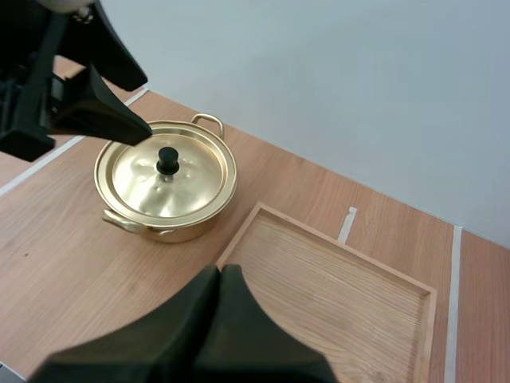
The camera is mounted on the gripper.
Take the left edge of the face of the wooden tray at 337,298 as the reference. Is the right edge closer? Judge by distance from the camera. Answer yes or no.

No

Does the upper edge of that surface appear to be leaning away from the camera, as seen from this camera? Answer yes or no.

Yes

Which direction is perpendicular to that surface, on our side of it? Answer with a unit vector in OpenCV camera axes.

x=0.12, y=-0.63, z=-0.77

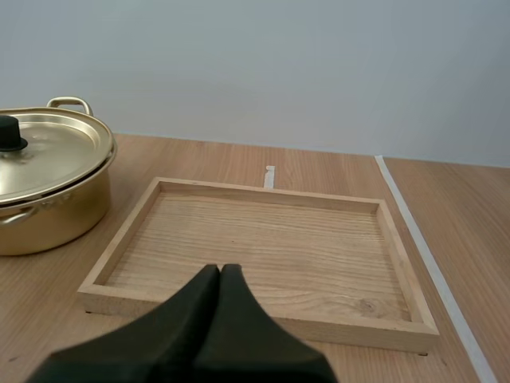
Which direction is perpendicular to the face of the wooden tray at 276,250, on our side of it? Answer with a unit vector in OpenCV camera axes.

x=0.05, y=-0.81, z=-0.58

